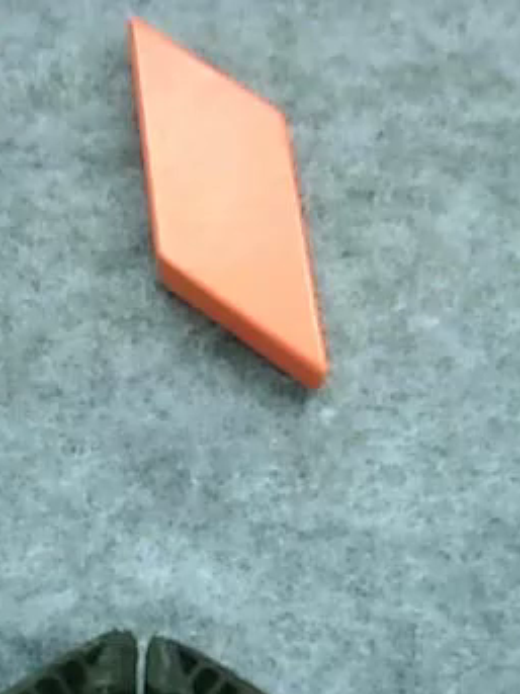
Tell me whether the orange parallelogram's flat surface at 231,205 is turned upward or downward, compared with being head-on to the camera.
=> Upward.
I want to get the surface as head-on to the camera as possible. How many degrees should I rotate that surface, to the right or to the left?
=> Turn it to the left by 3°.
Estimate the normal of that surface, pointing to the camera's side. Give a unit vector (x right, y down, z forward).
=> x=0.07, y=-0.40, z=-0.91
